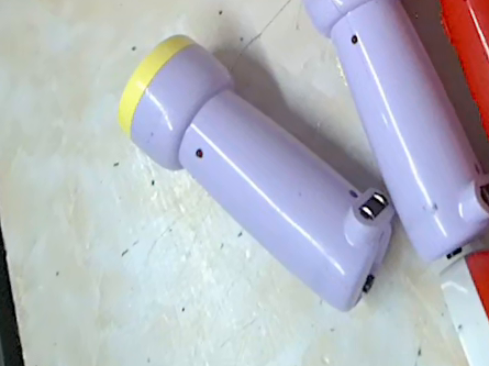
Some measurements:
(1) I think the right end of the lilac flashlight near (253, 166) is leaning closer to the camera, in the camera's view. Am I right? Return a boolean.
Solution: True
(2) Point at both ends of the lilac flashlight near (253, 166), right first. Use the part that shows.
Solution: (375, 276) and (140, 63)
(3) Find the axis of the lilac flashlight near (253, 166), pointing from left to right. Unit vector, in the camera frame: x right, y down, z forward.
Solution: [0.75, 0.59, -0.31]
